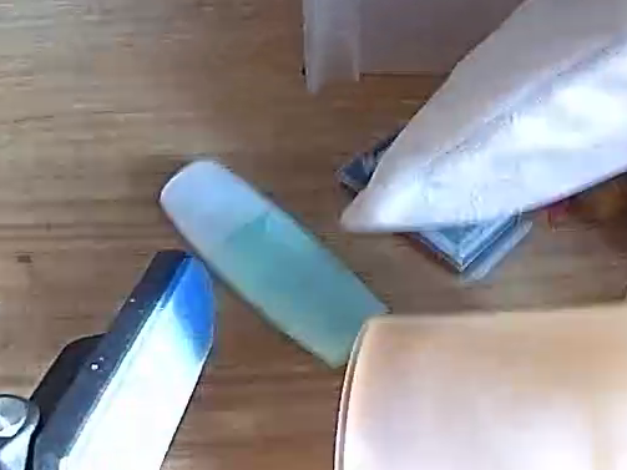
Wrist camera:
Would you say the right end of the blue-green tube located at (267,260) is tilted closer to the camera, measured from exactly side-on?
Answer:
Yes.
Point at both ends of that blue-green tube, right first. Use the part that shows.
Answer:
(363,343) and (175,173)
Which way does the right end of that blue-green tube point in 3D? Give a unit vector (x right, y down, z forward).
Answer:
(0.70, 0.59, -0.40)
